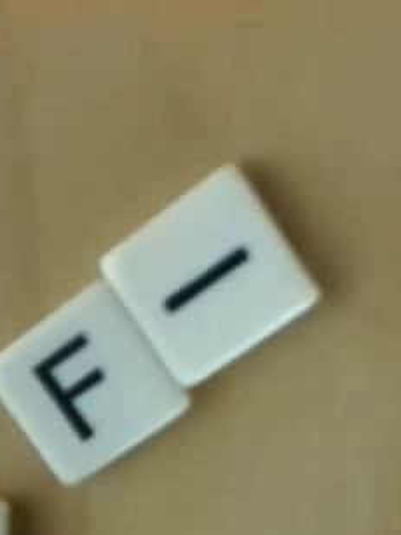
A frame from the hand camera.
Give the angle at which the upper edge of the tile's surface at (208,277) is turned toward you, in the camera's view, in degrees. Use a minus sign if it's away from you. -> 6
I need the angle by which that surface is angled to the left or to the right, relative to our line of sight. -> left by 2°
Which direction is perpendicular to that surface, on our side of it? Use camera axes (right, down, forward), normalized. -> x=-0.05, y=0.10, z=-0.99
